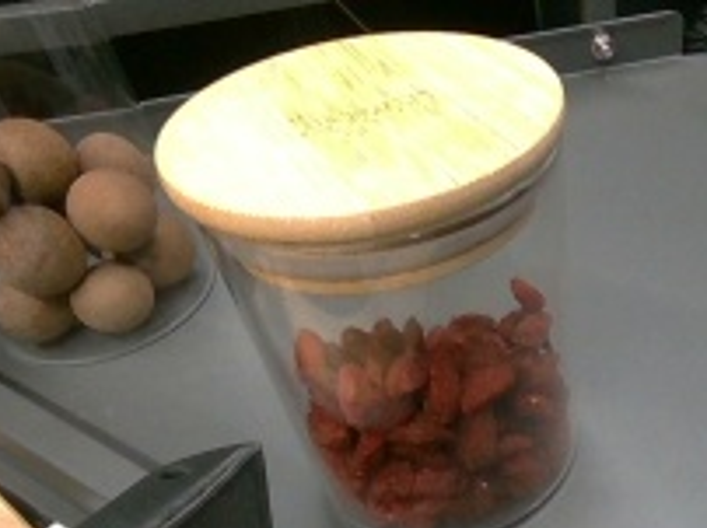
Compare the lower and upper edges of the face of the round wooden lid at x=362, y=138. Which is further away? The upper edge
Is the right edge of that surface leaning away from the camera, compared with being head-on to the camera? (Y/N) N
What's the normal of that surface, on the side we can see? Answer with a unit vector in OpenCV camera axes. (-0.23, -0.80, -0.55)
